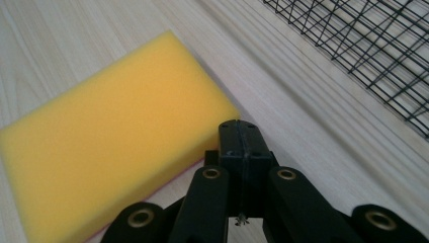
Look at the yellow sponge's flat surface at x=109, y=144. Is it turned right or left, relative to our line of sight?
Left
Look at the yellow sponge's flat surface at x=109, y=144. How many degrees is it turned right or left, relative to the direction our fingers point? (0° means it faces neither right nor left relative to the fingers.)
7 deg left
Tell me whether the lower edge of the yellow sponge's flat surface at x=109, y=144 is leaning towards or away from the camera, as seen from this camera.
Towards
